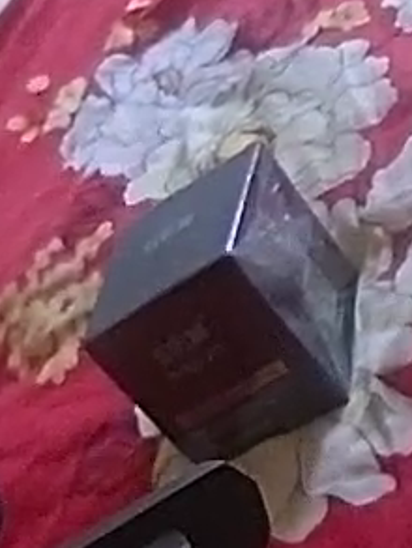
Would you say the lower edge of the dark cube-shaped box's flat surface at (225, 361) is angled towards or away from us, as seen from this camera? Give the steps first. Normal (right, down, forward): (-0.19, 0.56, -0.81)
Result: Away.
